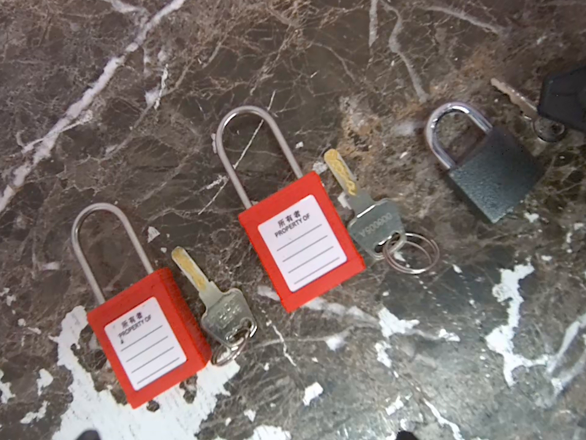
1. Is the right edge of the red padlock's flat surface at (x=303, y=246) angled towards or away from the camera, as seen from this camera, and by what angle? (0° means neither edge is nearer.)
Away by 3°
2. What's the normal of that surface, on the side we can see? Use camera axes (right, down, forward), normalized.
(0.03, -0.03, -1.00)
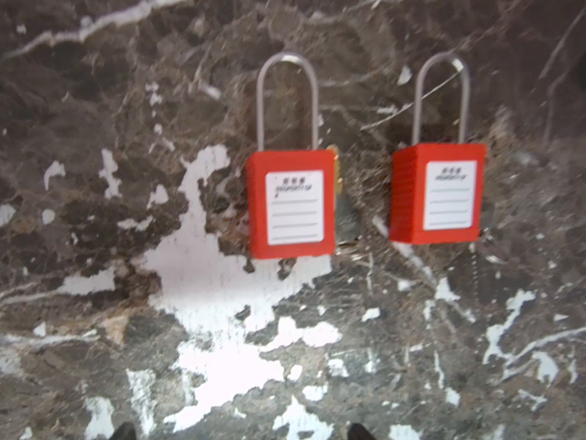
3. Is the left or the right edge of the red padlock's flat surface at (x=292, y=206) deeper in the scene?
Right
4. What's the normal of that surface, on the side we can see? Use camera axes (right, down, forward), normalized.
(0.32, 0.01, -0.95)
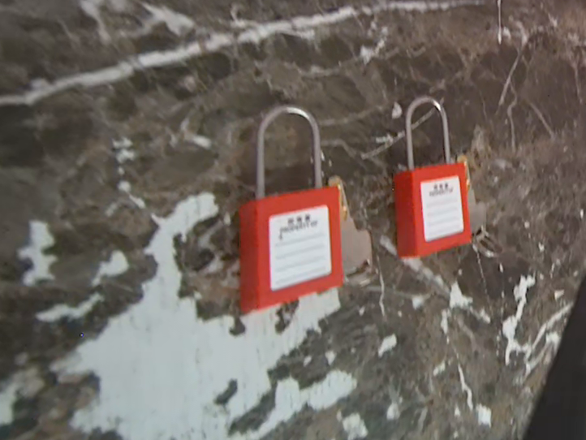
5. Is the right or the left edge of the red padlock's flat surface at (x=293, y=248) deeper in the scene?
Right
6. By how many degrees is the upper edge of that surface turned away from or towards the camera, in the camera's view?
Away by 3°
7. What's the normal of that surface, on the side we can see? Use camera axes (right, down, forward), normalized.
(0.41, -0.07, -0.91)
